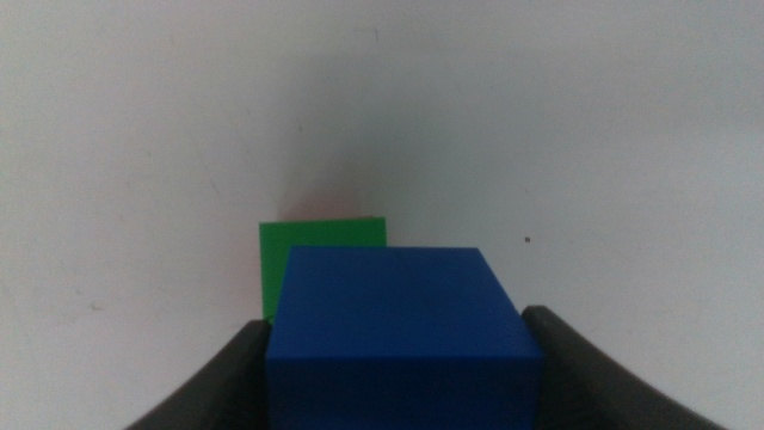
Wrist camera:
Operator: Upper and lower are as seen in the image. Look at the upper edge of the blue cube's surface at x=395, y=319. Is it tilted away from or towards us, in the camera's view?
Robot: away
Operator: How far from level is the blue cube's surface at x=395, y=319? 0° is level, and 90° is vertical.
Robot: 73 deg
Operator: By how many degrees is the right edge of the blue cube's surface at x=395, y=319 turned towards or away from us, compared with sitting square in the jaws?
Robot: away by 5 deg
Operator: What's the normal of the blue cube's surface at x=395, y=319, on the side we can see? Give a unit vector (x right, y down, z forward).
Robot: x=0.04, y=-0.96, z=-0.27
